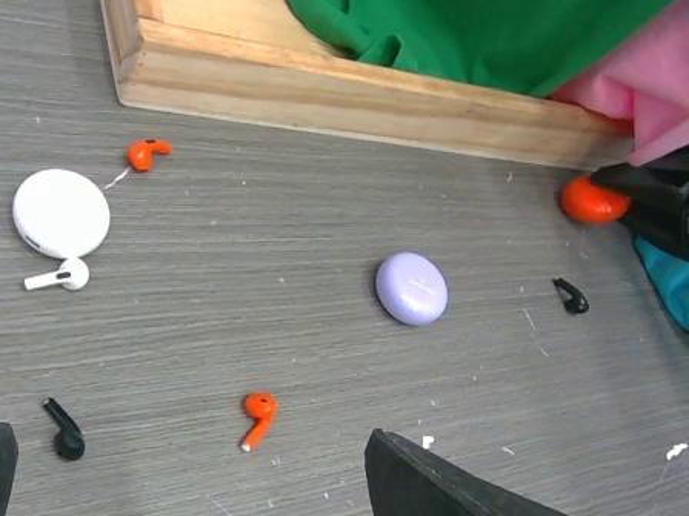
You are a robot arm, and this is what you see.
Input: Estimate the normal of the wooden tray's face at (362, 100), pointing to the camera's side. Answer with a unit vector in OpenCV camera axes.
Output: x=0.27, y=0.86, z=-0.43
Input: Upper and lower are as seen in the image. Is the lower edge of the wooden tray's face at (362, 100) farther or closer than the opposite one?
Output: farther
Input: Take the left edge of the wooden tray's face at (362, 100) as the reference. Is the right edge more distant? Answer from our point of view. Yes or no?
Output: yes
